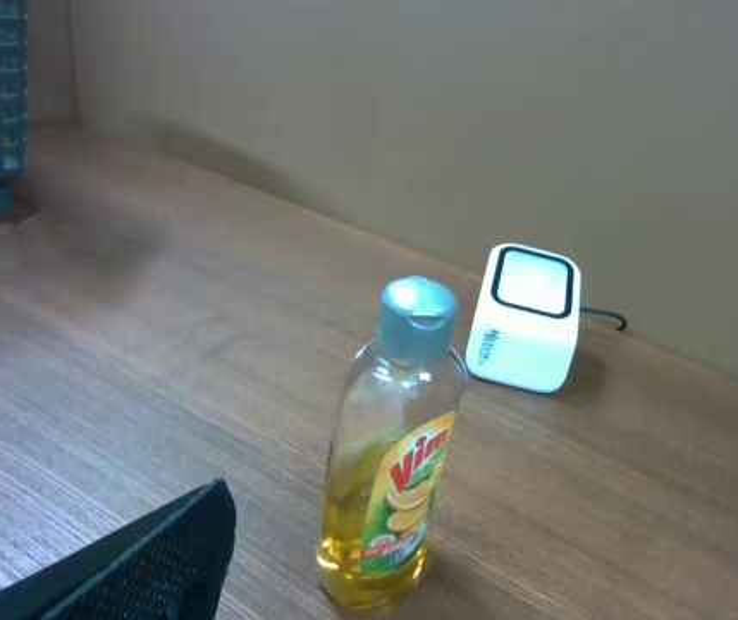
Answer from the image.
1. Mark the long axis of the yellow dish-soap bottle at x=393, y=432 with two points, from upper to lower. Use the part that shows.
x=422, y=277 and x=361, y=608
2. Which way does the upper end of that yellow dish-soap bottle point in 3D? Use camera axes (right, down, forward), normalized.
[0.14, -0.92, -0.38]
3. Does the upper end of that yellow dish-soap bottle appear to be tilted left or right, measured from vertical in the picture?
right
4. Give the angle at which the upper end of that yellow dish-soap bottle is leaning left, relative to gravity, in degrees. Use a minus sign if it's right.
0
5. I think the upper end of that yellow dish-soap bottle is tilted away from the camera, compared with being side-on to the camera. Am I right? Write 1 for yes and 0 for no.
0
